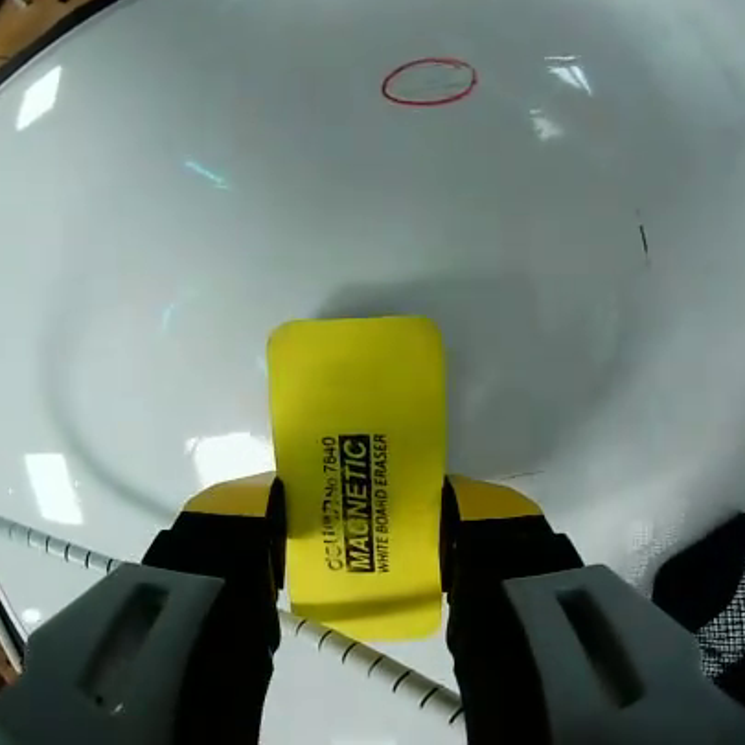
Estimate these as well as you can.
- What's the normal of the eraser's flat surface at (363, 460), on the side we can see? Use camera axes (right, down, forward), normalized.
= (-0.01, 0.02, -1.00)
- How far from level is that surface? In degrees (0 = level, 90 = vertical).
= 4 degrees
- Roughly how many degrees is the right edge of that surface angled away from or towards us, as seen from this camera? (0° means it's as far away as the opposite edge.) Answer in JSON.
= {"direction": "towards", "degrees": 2}
